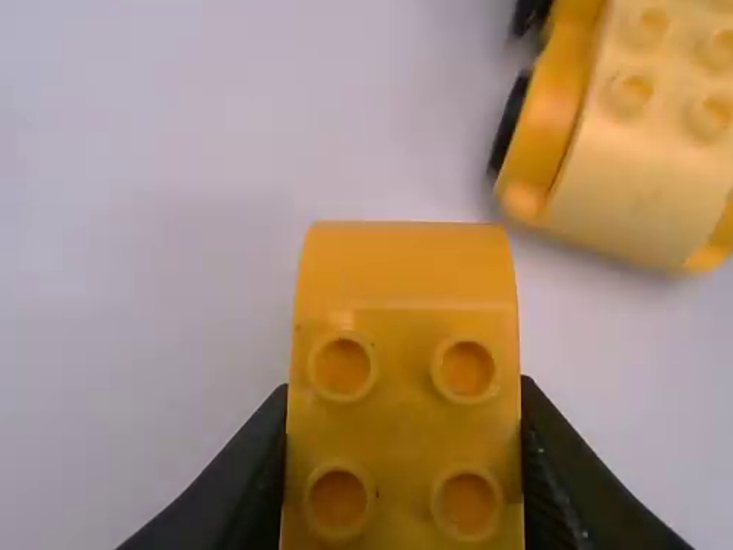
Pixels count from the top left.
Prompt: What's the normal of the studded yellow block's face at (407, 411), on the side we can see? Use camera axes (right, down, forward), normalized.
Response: [-0.03, -0.17, -0.98]

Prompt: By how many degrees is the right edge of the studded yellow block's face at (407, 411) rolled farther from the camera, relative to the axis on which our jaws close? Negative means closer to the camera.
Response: 2

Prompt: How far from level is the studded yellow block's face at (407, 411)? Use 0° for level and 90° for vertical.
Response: 3 deg

